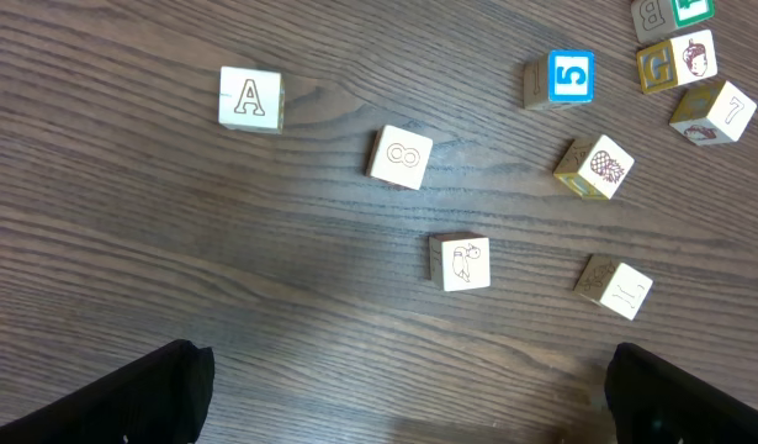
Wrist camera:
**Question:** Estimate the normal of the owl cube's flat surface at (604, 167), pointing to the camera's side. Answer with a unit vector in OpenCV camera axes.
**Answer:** [0.13, 0.09, -0.99]

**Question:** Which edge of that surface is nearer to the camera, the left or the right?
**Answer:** left

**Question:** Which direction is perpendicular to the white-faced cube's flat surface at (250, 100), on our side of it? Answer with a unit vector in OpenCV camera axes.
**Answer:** [0.14, 0.08, -0.99]

